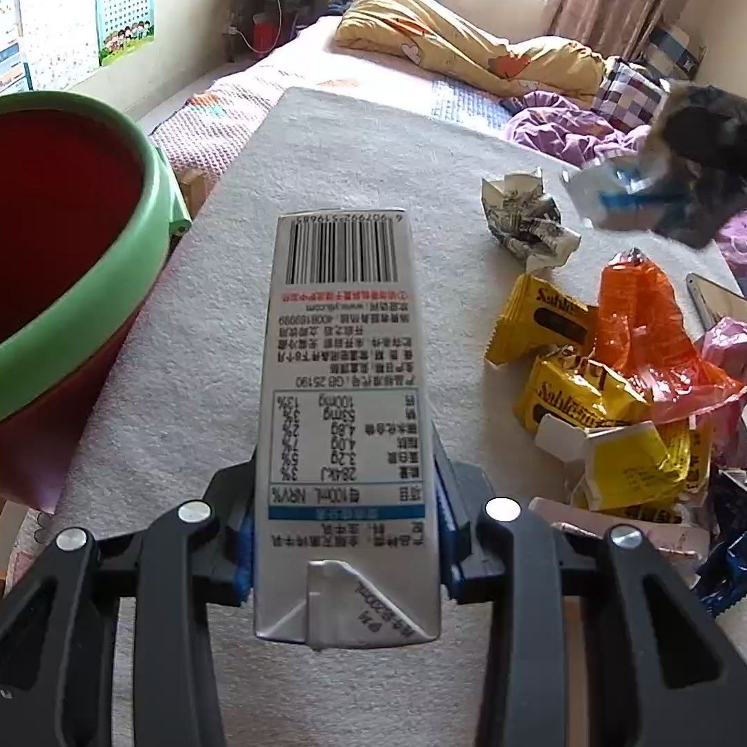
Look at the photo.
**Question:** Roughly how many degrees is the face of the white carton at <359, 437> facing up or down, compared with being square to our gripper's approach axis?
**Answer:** 42° up

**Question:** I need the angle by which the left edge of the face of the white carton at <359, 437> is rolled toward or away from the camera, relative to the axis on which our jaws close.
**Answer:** 2° away from the camera

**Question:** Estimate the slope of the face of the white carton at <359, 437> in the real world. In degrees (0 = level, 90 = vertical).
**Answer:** 16°

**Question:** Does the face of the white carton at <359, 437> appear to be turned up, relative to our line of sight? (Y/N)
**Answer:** Y

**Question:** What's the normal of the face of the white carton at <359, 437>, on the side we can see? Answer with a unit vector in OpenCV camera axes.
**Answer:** [0.02, -0.33, -0.94]

